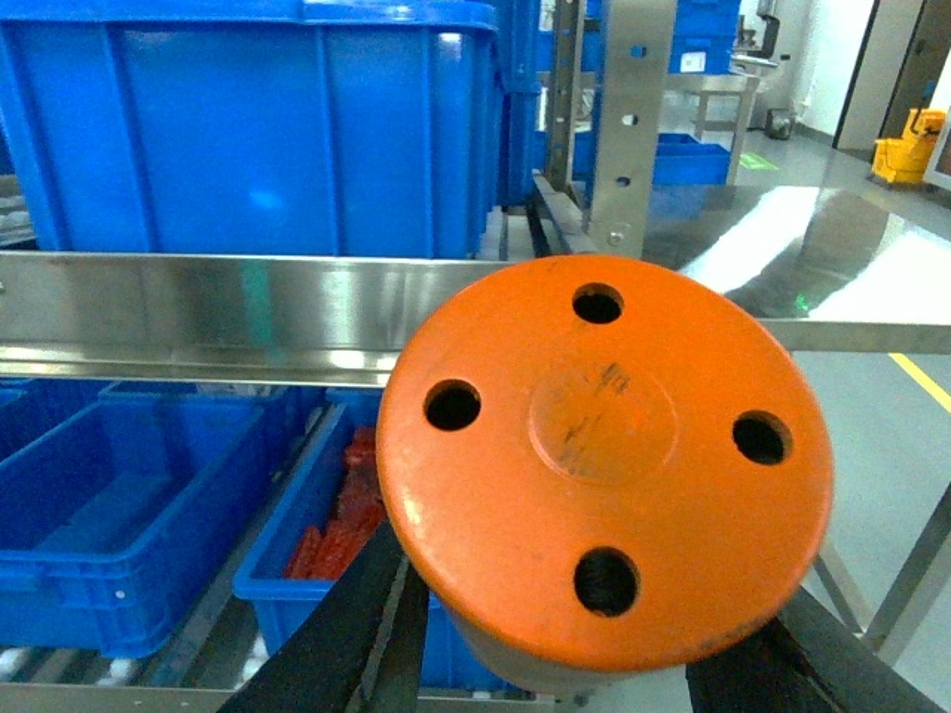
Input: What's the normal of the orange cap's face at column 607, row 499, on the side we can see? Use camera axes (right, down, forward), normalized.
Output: (-0.06, -0.18, -0.98)
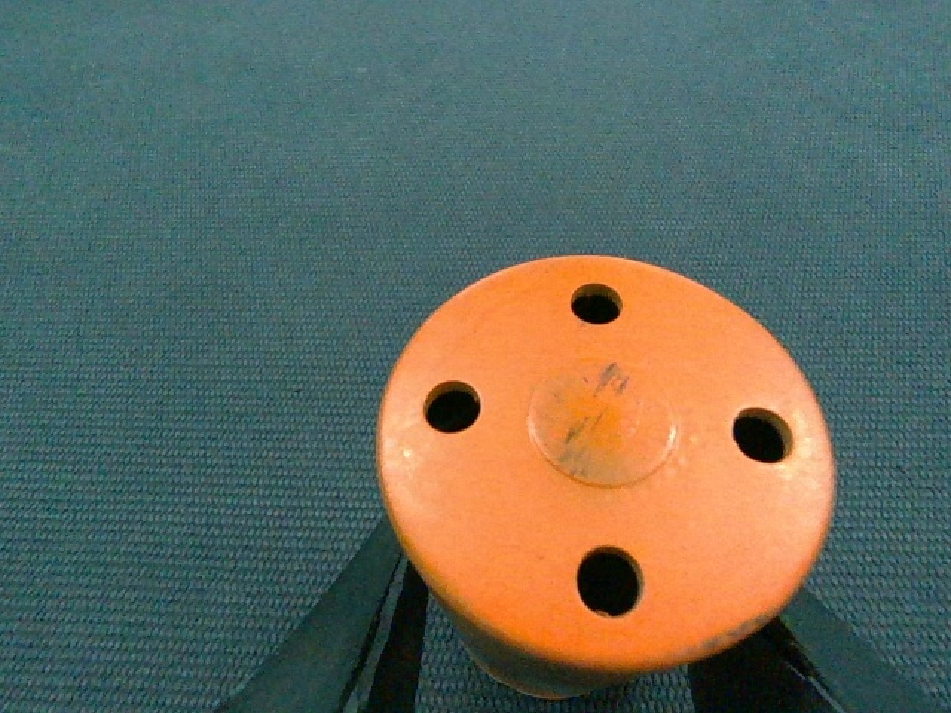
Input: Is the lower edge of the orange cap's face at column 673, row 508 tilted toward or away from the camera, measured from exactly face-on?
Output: Toward.
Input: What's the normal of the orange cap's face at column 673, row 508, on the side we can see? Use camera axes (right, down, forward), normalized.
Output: (-0.03, -0.39, -0.92)
